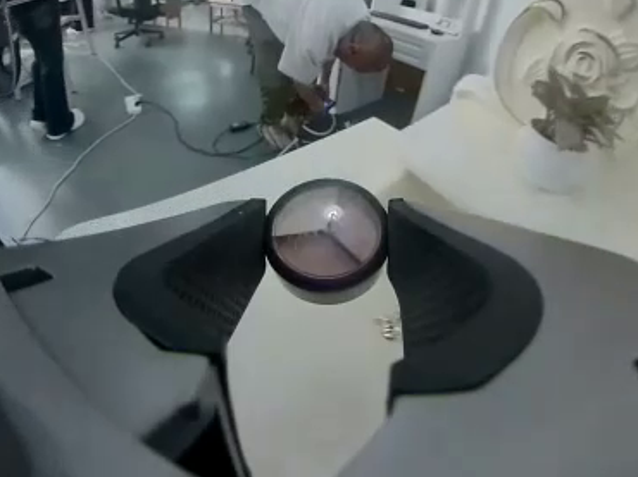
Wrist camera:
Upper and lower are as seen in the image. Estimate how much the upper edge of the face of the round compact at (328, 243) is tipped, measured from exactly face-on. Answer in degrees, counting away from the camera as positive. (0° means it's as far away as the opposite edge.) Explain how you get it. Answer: Normal (right, down, forward): (-0.09, 0.02, -1.00)
Result: -2
